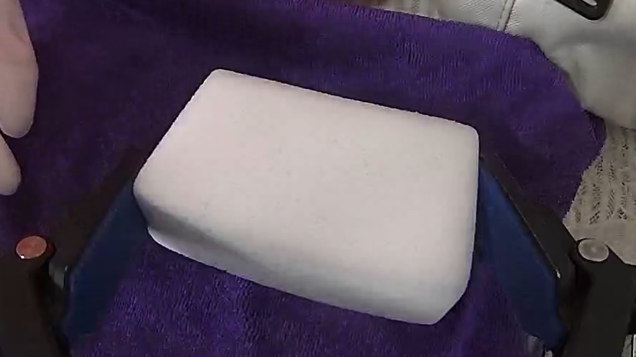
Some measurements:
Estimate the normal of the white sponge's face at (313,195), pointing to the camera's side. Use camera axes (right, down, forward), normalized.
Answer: (0.00, -0.49, -0.87)
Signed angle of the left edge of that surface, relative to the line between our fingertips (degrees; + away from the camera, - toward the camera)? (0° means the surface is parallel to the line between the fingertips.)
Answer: 1
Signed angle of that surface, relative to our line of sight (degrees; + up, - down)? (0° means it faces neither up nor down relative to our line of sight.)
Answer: 27
